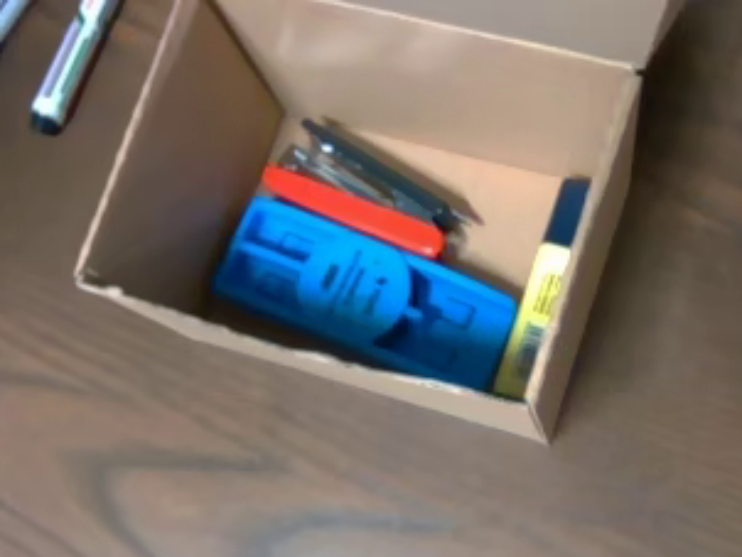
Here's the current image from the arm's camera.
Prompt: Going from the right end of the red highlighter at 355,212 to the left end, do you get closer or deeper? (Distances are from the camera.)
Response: deeper

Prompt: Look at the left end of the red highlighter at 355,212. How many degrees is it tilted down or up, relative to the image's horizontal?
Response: up by 21 deg

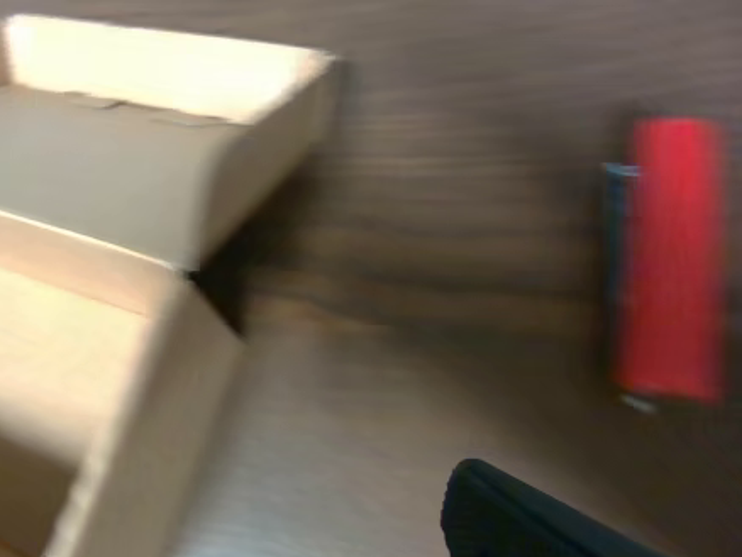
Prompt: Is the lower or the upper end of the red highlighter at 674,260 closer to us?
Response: the lower end

